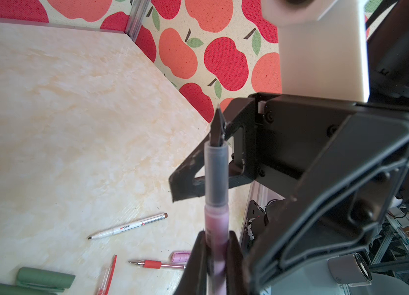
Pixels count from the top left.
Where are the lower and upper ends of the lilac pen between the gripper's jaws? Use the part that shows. (218, 294) and (215, 106)
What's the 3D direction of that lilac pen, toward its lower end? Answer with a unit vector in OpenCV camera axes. (0.03, 0.96, 0.27)
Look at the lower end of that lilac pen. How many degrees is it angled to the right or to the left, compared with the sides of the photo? right by 1 degree
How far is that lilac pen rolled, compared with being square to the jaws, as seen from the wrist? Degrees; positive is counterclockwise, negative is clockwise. 1
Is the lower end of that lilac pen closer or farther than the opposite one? farther
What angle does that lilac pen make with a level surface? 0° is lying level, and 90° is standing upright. 41 degrees
